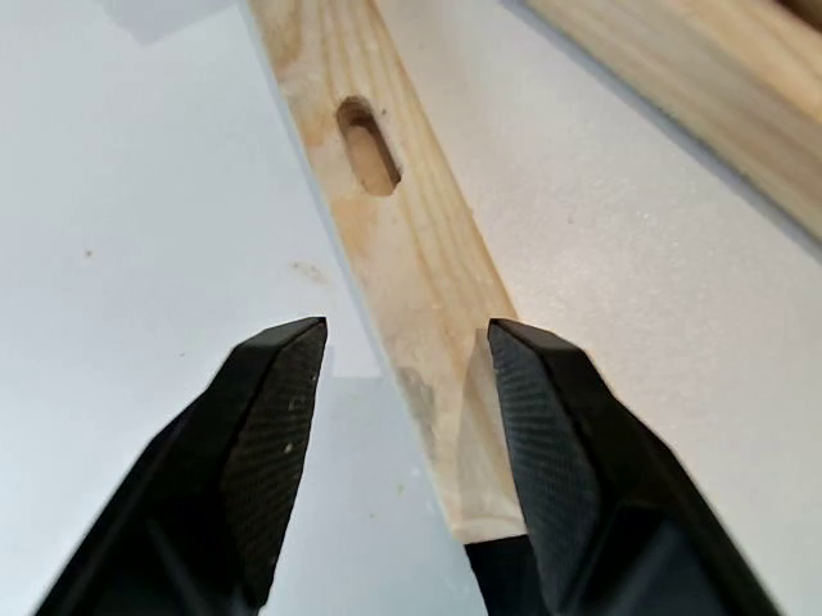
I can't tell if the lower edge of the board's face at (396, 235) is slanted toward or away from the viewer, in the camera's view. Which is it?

toward

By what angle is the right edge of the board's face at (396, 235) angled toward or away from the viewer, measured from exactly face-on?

toward by 9 deg

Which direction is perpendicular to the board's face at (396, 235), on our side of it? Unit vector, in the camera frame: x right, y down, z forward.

x=-0.12, y=-0.15, z=-0.98

